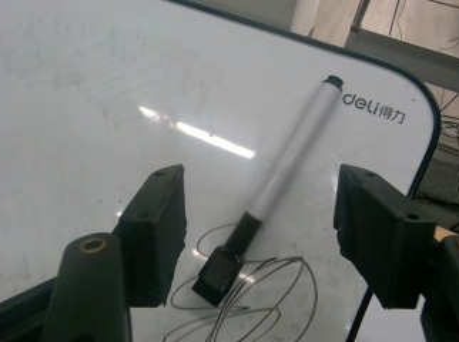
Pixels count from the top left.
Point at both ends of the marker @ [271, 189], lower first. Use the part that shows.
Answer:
[204, 299] and [338, 78]
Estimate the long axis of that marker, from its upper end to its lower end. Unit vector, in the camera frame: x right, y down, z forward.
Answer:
x=-0.52, y=0.85, z=-0.05
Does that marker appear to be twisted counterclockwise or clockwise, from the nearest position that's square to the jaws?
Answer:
Clockwise.
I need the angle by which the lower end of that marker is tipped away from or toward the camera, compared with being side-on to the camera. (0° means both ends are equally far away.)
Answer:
Toward by 5°.
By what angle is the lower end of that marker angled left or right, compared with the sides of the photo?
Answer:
Left by 31°.
